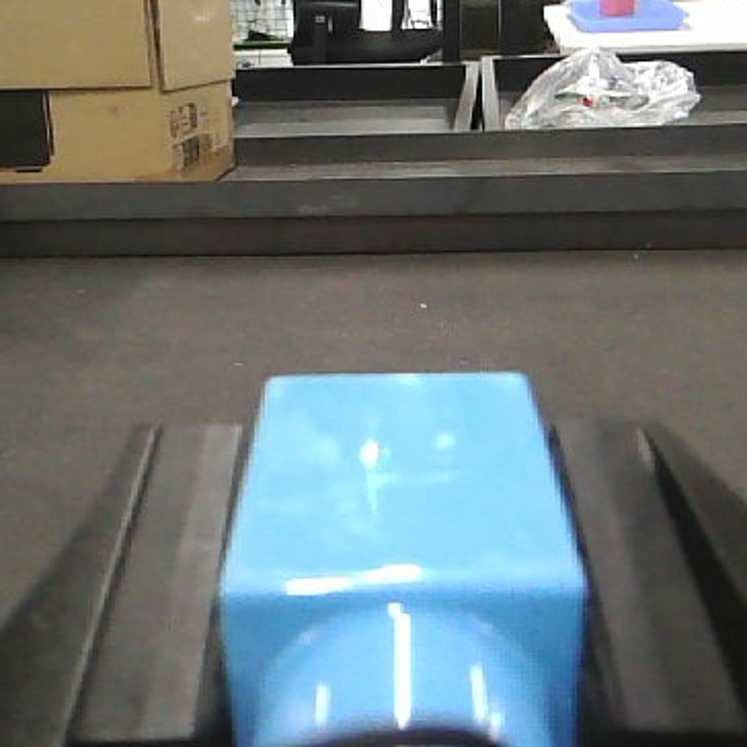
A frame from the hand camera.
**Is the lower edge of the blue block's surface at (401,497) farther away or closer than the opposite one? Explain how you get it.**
Normal (right, down, forward): x=0.01, y=-0.87, z=-0.50
Result: closer

